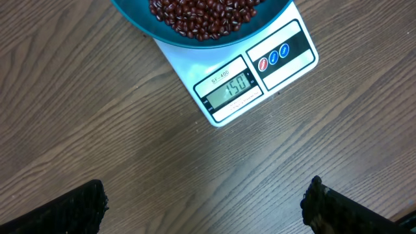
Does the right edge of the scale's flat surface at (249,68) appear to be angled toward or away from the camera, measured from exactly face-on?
away from the camera
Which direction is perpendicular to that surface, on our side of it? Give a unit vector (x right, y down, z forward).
(0.07, 0.26, -0.96)
